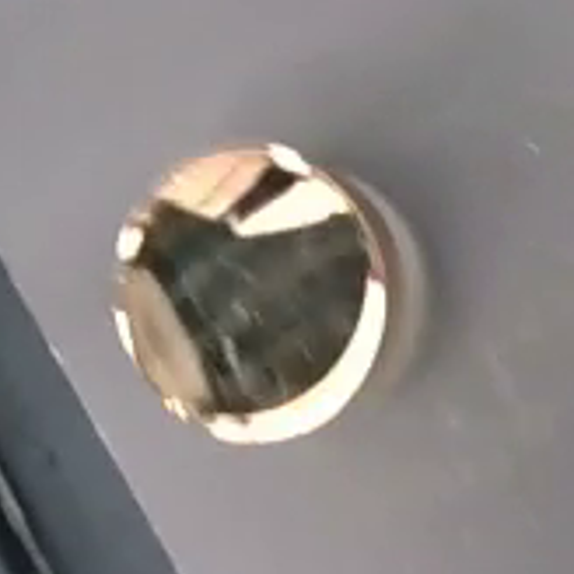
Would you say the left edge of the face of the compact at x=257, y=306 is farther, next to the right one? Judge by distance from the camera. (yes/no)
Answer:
Yes
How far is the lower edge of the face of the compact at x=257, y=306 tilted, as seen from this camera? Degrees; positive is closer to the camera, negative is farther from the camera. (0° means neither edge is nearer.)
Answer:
1
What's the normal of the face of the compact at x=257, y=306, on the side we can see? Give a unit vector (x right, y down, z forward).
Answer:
(-0.25, -0.04, -0.97)
